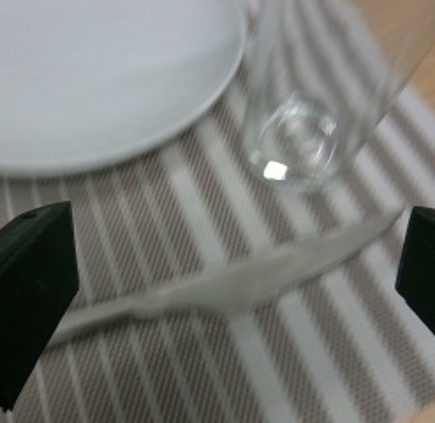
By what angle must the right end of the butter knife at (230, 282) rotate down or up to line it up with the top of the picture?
turn it down by 16°

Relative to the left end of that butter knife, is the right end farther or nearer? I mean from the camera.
farther

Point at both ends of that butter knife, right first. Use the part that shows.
(416, 227) and (48, 335)

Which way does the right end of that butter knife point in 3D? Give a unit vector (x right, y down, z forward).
(0.95, -0.25, 0.19)

